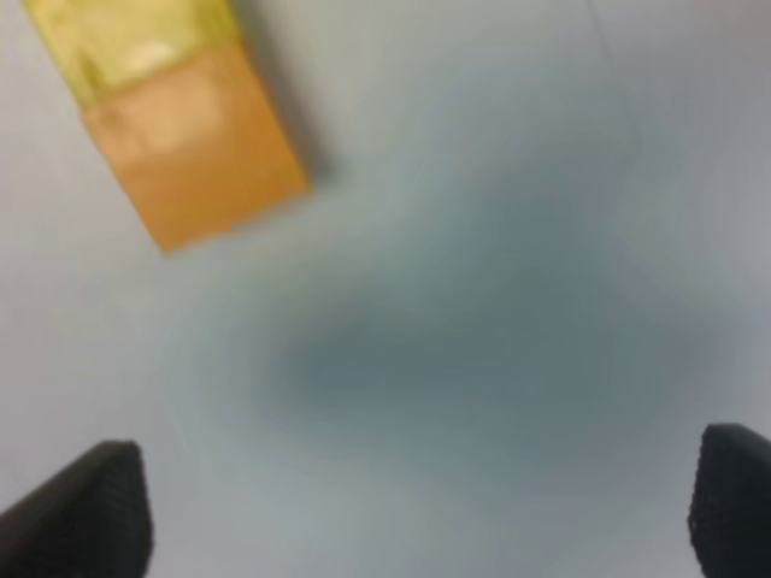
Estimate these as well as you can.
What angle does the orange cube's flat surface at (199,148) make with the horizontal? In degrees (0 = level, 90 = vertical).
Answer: 5°
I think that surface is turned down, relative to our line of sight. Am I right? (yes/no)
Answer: yes
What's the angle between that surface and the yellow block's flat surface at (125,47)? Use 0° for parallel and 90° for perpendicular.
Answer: 1°
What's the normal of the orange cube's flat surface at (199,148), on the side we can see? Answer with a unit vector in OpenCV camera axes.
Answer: (0.15, 0.32, -0.94)
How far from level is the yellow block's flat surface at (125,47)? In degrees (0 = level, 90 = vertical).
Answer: 6°
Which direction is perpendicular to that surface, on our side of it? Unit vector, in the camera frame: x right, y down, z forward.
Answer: (0.12, 0.33, -0.94)
